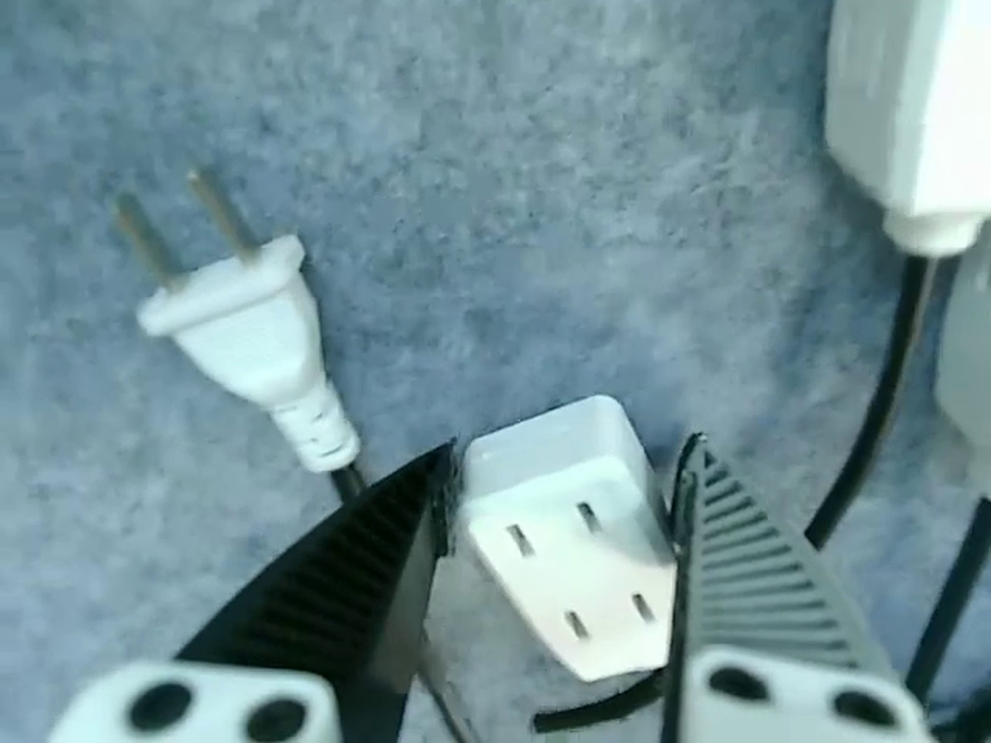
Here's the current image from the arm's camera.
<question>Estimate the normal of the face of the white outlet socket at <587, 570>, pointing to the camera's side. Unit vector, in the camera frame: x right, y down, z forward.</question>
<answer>x=-0.03, y=0.55, z=-0.83</answer>
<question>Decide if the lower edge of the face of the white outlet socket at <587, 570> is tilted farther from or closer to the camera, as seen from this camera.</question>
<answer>Farther.</answer>
